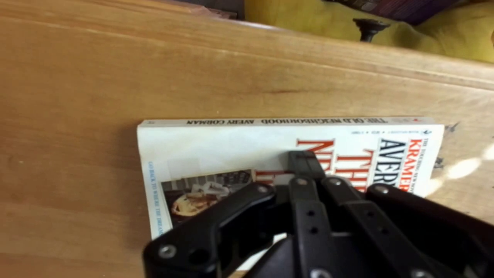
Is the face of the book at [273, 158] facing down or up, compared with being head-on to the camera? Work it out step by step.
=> Normal (right, down, forward): (0.05, 0.37, -0.93)
Result: down
